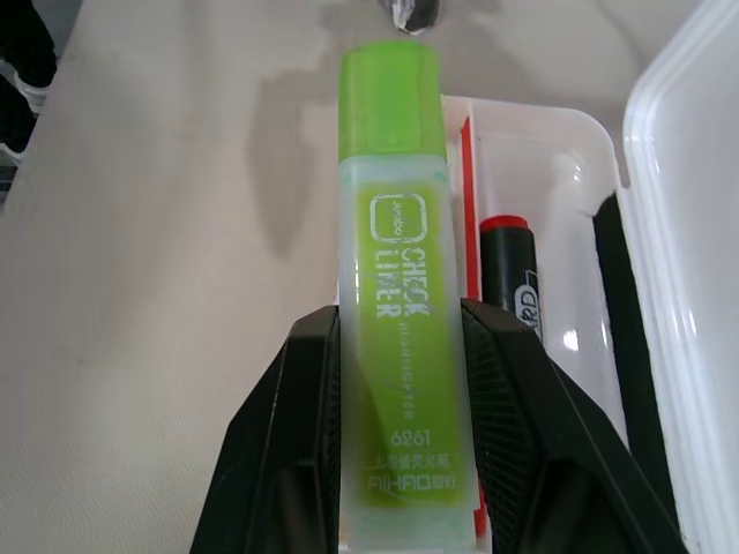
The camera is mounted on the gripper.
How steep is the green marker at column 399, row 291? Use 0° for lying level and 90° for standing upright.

3°

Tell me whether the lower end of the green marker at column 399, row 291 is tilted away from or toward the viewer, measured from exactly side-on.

Toward

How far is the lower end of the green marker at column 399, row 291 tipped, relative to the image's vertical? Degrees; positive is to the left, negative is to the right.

-4

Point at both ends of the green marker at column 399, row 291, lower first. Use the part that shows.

column 418, row 550 and column 381, row 42

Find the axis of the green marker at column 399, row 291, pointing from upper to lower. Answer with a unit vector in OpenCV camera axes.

x=0.05, y=0.94, z=-0.33

